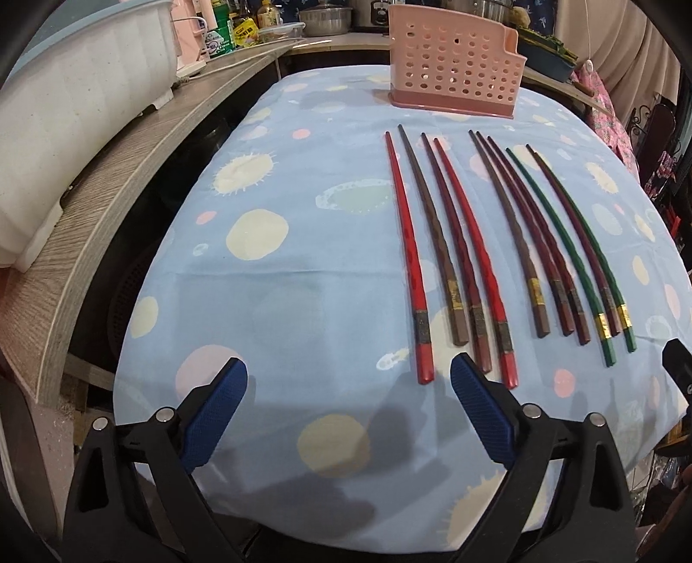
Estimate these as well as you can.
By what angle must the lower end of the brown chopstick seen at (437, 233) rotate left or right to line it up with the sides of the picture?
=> turn it left by 16 deg
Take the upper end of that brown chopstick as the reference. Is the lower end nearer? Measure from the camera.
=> yes
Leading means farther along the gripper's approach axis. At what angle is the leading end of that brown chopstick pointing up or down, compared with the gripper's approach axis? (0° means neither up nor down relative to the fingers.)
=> up by 44 deg
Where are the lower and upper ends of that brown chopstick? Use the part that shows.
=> (462, 345) and (399, 124)
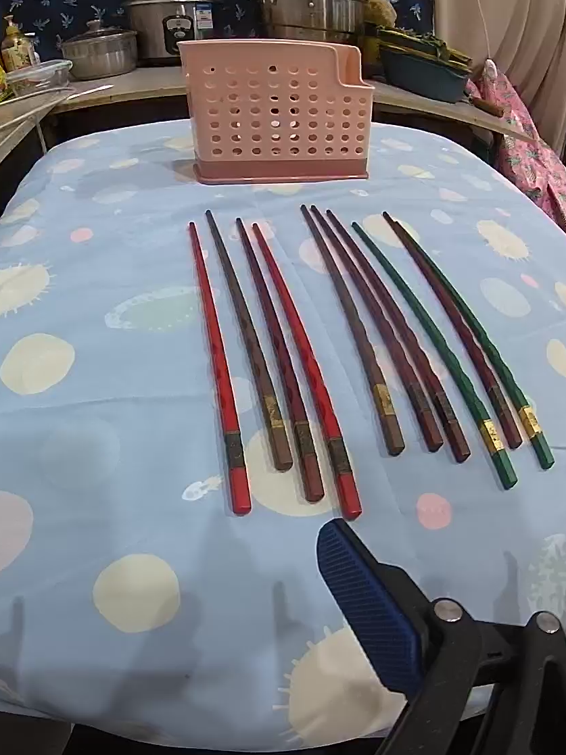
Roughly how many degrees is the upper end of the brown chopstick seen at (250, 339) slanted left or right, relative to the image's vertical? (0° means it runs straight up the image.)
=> left by 17 deg
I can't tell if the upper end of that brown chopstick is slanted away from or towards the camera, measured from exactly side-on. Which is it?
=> away from the camera
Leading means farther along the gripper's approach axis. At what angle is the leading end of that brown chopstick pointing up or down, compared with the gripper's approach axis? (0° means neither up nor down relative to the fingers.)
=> up by 37 deg
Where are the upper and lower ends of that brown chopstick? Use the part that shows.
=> (207, 210) and (286, 470)
